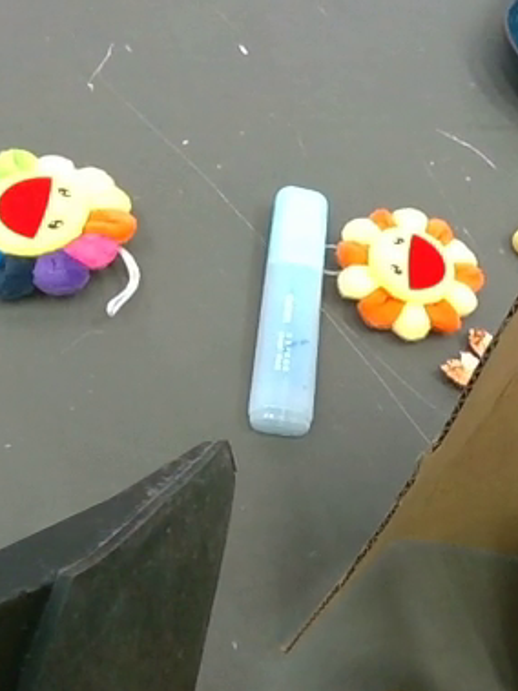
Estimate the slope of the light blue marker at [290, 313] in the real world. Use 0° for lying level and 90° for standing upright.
3°

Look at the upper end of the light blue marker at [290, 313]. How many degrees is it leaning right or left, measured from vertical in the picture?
right by 5°

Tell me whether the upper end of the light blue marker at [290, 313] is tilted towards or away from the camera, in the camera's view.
away

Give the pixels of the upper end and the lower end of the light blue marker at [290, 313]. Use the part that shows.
[301, 188] and [279, 435]

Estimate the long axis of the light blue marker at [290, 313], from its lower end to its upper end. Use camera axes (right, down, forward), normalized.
[0.10, -0.83, 0.55]

